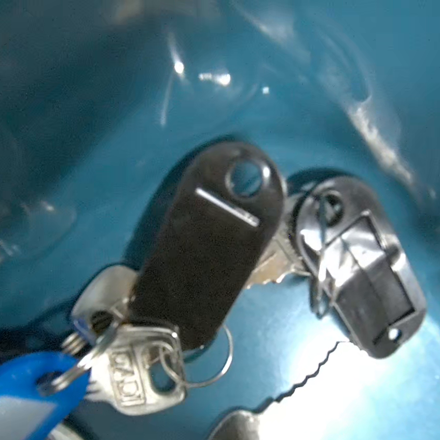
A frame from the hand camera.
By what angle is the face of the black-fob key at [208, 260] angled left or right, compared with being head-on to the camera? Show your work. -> Normal (right, down, forward): [0.04, 0.10, -0.99]
Result: 1 degree right
